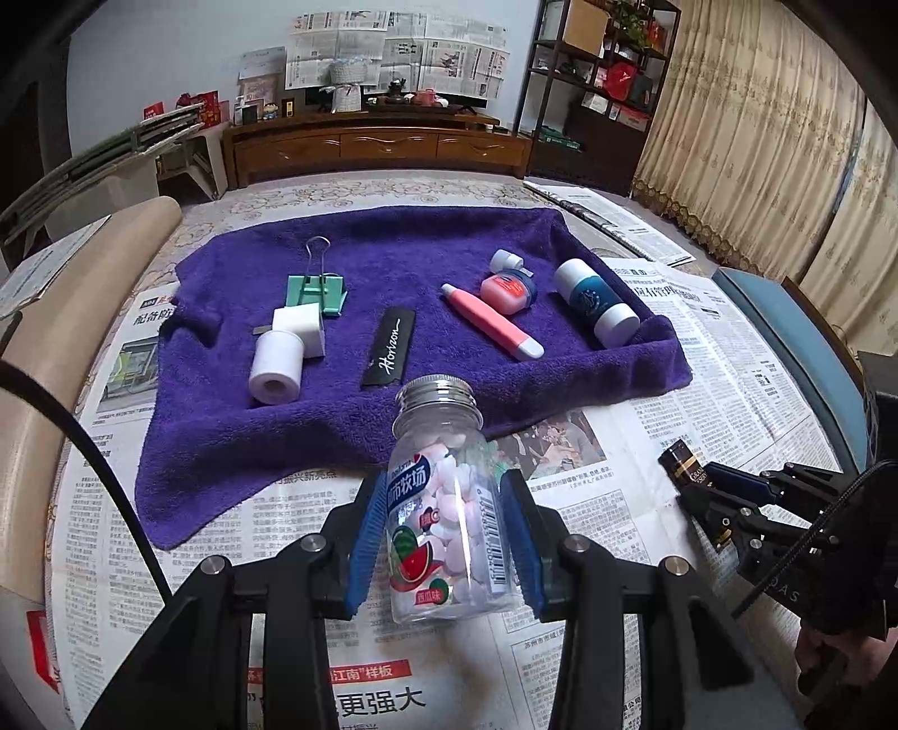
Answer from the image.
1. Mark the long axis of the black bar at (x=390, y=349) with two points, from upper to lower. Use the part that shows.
(x=403, y=307) and (x=377, y=392)
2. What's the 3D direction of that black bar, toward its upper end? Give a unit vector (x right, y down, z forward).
[0.09, -0.71, 0.70]
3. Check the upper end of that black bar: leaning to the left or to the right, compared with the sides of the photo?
to the right
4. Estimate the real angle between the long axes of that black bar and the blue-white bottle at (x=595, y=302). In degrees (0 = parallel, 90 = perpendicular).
26°
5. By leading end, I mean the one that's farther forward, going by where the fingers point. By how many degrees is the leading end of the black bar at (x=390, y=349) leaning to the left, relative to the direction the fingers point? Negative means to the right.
-7
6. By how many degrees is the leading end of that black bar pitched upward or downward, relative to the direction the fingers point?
upward by 35°
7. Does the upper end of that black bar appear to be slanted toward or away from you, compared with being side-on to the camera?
away from me
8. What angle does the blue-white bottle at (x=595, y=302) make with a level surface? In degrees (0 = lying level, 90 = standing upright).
2°
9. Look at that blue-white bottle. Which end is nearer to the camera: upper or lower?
the lower end
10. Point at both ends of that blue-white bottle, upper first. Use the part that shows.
(x=560, y=264) and (x=628, y=341)
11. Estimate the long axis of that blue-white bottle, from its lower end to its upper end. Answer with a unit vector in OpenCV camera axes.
[-0.35, -0.74, 0.58]
